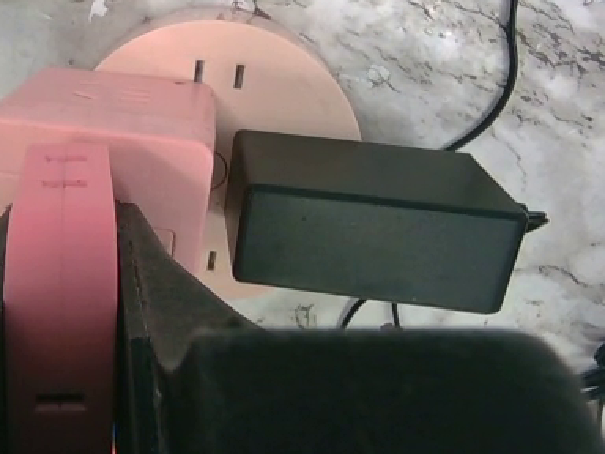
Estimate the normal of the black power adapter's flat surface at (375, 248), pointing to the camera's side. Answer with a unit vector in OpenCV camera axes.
[0.11, 0.46, -0.88]
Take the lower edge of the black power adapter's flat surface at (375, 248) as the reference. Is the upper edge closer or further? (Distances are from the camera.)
Closer.
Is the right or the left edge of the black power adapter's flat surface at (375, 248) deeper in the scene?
Right.
